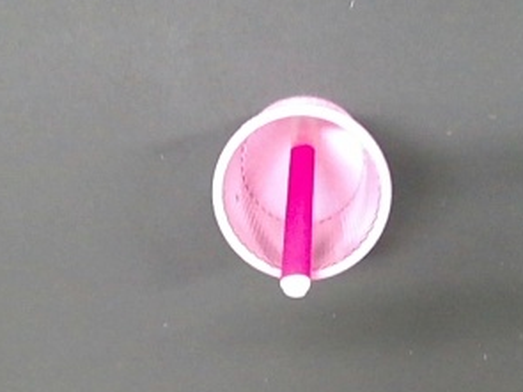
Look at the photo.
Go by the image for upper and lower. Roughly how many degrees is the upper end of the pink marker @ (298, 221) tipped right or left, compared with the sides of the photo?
Right by 3 degrees
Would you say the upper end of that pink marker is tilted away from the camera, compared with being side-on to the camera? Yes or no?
Yes
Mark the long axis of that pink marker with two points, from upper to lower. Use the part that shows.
(302, 144) and (294, 297)
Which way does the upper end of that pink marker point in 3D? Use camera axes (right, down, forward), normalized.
[0.07, -0.74, 0.67]
